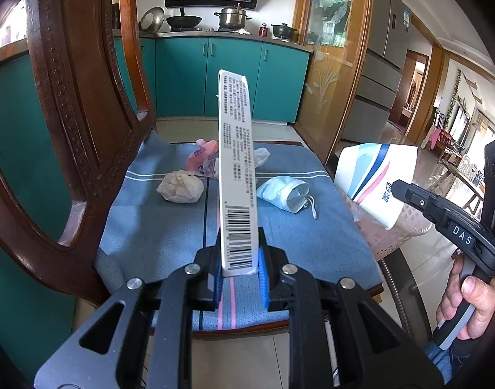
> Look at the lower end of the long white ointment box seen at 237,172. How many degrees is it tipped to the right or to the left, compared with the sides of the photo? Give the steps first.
Ends: lower 242,276; upper 232,69
Result: 3 degrees right
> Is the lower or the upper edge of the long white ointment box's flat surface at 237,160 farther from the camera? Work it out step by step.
Normal (right, down, forward): [0.52, -0.24, -0.82]
Result: upper
